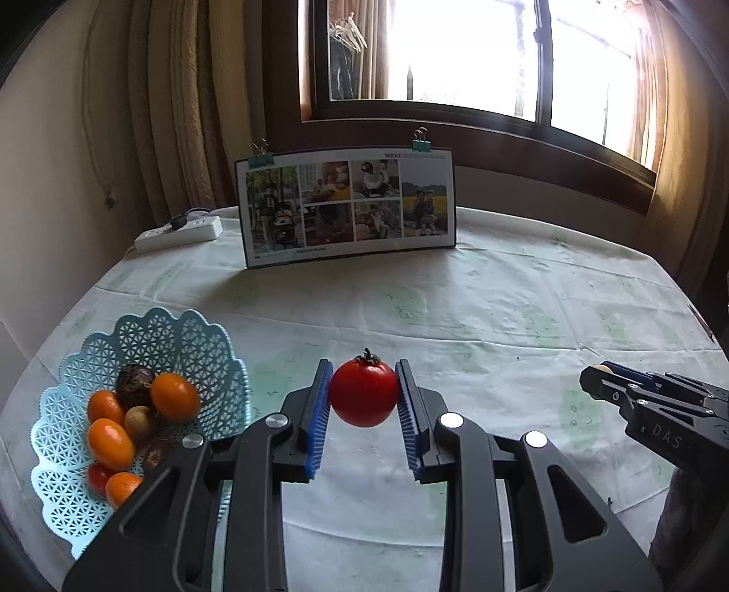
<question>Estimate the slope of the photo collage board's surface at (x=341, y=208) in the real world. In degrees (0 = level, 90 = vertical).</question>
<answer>72 deg</answer>
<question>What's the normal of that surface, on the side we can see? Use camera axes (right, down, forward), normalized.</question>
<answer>x=0.18, y=0.32, z=-0.93</answer>
